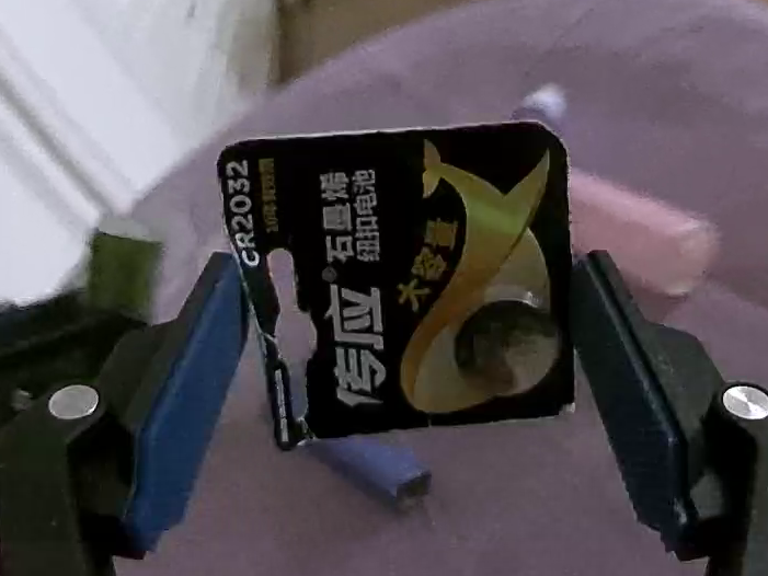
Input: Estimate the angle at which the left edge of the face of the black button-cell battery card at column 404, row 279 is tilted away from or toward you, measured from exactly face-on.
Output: Away from me by 3°.
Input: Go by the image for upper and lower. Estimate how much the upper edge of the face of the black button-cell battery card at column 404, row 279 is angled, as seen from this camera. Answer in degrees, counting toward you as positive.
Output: 14
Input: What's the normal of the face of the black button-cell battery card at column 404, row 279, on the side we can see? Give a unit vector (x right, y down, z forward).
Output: x=-0.08, y=0.26, z=-0.96
